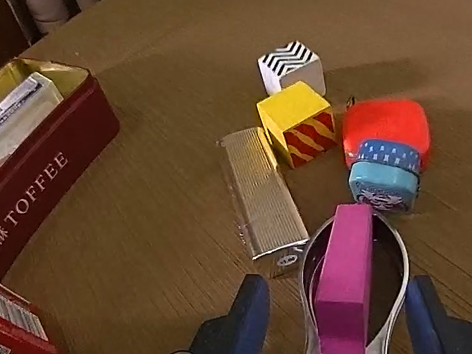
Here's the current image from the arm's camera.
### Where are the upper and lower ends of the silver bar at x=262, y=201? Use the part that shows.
x=239, y=131 and x=287, y=271

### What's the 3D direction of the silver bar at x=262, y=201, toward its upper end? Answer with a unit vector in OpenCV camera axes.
(-0.21, -0.70, 0.68)

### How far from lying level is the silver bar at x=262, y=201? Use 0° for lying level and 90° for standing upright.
1°.

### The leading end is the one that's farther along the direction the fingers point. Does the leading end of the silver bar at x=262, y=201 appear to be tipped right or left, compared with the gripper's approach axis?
Left.

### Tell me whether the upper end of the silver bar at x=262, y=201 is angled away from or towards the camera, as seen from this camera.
Away.

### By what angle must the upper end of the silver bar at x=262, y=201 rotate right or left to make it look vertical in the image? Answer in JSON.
{"turn": "right", "degrees": 19}

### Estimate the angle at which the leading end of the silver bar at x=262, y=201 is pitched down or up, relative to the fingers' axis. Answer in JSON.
{"direction": "up", "degrees": 35}

